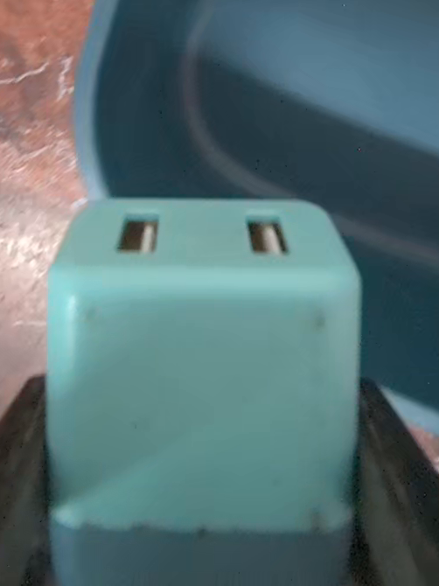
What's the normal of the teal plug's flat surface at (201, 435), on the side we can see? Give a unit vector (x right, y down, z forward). [0.02, 0.46, -0.89]
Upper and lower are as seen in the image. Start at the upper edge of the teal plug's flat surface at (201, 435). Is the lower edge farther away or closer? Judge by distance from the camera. Farther away
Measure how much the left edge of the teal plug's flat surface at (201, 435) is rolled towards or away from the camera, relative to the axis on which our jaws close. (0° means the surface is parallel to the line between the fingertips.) 1 deg away
